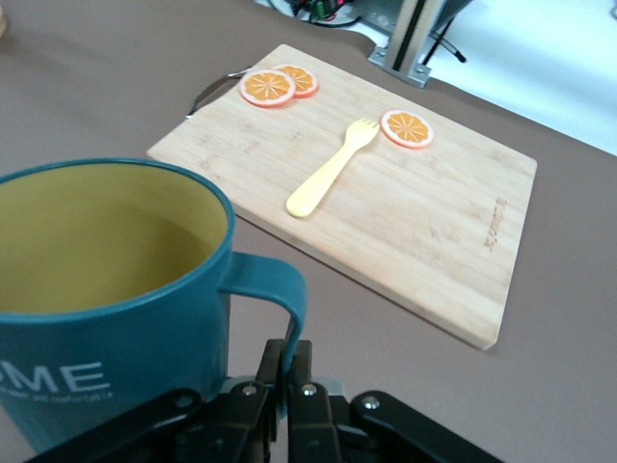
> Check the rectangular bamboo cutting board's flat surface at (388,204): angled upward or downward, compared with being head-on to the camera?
Upward
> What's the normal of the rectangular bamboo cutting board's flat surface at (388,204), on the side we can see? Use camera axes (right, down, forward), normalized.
[0.15, -0.55, -0.82]
